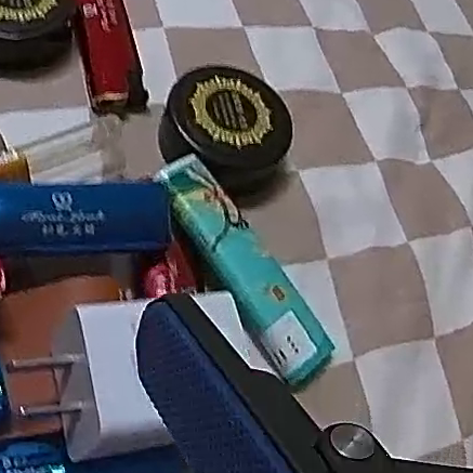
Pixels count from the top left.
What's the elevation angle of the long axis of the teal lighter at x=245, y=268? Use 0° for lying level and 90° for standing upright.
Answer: 5°
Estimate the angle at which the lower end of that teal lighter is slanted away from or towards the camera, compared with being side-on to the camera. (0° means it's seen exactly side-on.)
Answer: towards by 6°
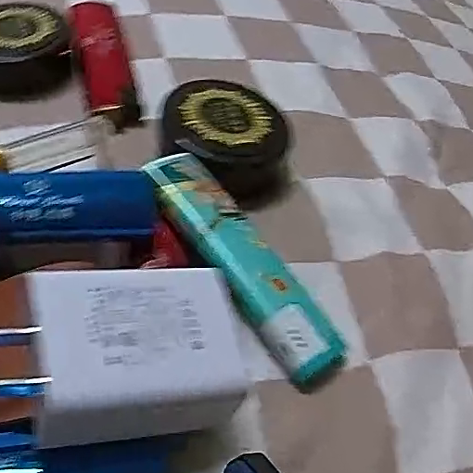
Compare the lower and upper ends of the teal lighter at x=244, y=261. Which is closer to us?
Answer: lower
